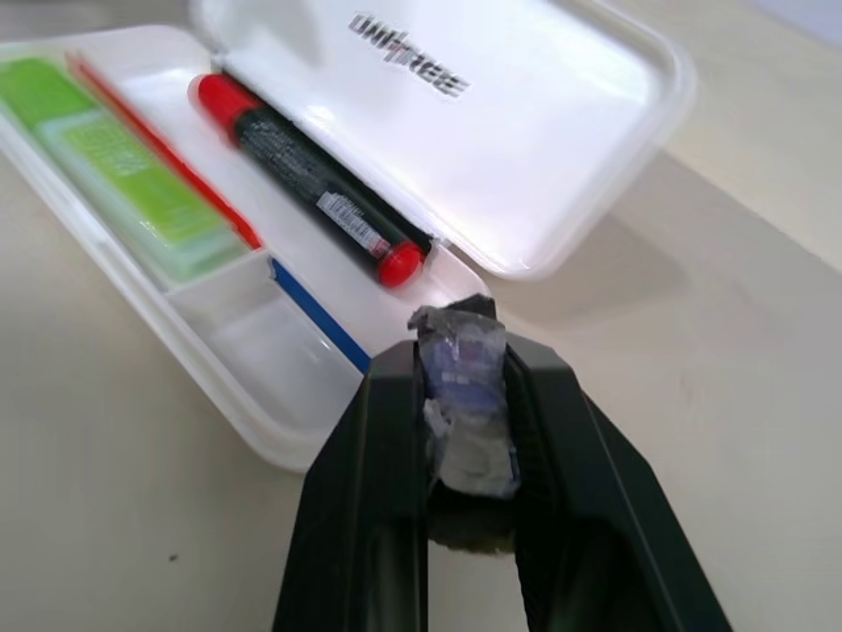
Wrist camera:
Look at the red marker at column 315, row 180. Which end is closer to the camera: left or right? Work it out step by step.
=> Ends: right column 416, row 270; left column 199, row 76
Axis, left to right (right, down, forward): x=0.69, y=0.64, z=-0.34
Result: The right end.
